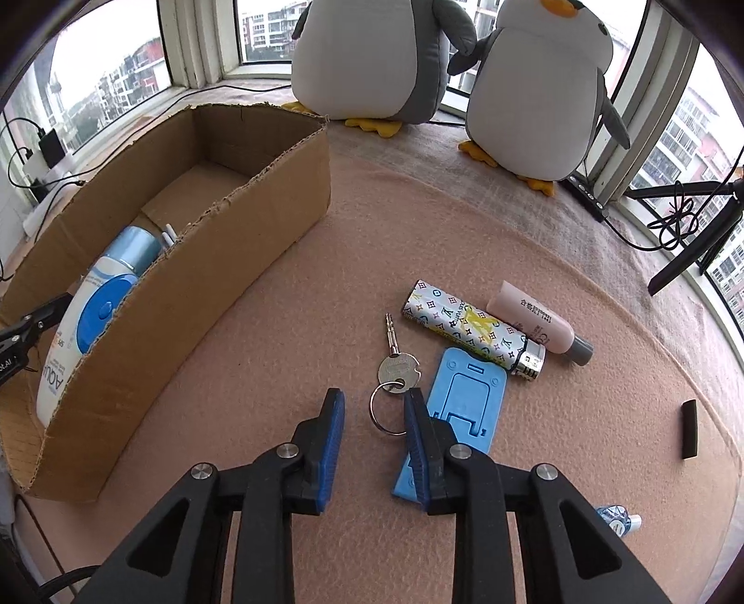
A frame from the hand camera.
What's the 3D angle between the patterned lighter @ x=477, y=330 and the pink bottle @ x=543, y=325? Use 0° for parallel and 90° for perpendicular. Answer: 4°.
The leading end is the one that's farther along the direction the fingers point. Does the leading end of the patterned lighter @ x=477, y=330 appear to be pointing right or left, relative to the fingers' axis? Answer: Left.
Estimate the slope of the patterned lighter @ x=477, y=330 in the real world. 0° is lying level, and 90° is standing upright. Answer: 0°.
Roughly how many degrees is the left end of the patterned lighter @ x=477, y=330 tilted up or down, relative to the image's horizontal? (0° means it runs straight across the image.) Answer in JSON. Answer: {"direction": "up", "degrees": 29}
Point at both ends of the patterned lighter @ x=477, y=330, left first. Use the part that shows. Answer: x=409, y=294 and x=542, y=368
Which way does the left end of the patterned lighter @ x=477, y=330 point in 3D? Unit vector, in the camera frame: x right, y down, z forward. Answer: [-0.87, -0.46, 0.20]
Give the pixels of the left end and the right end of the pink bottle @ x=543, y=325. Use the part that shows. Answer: x=493, y=293 and x=590, y=359
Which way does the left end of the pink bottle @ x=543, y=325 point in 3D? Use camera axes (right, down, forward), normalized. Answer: [-0.86, -0.48, 0.15]
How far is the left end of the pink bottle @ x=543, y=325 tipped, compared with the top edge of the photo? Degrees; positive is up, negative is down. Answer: 34
